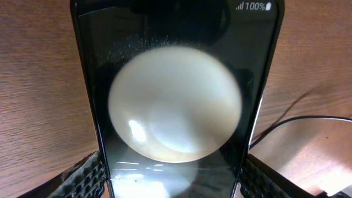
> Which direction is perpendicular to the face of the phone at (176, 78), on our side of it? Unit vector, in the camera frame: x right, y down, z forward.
[0.00, 0.38, -0.92]
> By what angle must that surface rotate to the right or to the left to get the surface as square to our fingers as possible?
0°.
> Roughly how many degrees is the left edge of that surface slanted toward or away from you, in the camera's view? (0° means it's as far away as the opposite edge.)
0°.
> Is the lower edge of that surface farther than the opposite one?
Yes.
